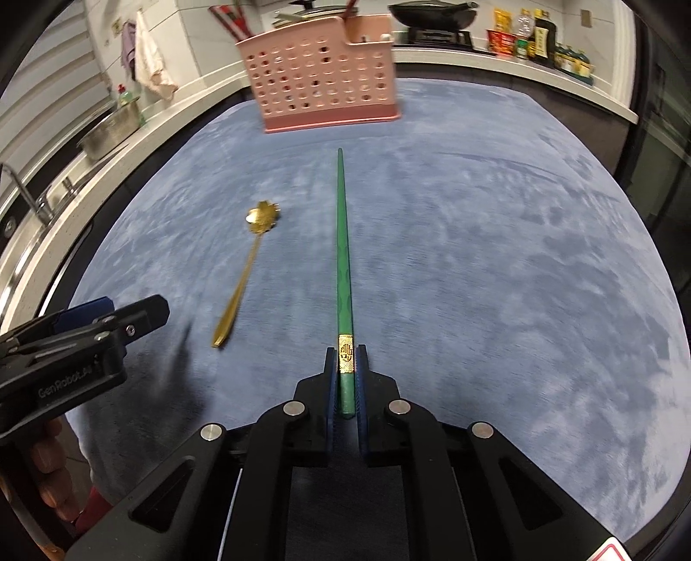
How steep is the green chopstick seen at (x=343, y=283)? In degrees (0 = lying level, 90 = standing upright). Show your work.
Ends: upper (x=339, y=148); lower (x=348, y=417)
Axis, lower to upper (right, down, forward): [-0.03, -0.79, 0.61]
Up: [-0.16, -0.57, -0.81]
Result: 2 degrees

